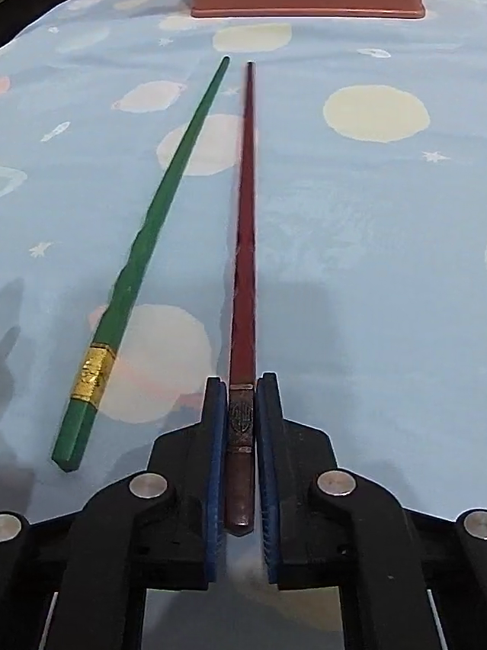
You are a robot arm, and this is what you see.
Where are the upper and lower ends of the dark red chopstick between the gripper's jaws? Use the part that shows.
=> (250, 62) and (237, 534)
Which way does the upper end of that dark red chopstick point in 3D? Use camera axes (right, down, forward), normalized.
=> x=0.02, y=-0.81, z=0.59
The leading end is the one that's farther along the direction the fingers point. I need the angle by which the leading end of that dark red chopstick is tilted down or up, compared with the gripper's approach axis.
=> 33 deg up
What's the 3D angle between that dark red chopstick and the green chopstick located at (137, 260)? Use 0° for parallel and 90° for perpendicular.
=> 9 deg
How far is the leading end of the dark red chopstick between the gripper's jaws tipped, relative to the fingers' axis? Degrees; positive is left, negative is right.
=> -1
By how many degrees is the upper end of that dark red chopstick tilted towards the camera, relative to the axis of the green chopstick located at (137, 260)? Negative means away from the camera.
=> -3
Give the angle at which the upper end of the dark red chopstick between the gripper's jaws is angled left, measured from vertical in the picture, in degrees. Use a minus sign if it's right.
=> -1
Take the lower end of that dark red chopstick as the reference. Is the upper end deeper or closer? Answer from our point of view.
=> deeper
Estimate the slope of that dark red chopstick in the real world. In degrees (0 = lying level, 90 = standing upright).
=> 3 deg
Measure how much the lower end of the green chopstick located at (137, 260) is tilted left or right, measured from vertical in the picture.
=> 22 deg left
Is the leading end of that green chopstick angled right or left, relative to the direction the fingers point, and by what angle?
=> 12 deg right
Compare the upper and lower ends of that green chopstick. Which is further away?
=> upper
